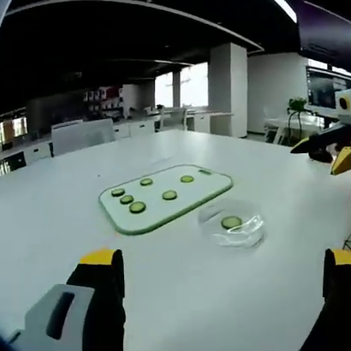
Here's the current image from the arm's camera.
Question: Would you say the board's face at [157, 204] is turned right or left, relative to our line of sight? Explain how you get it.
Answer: Normal (right, down, forward): (-0.09, -0.93, -0.37)
Result: left

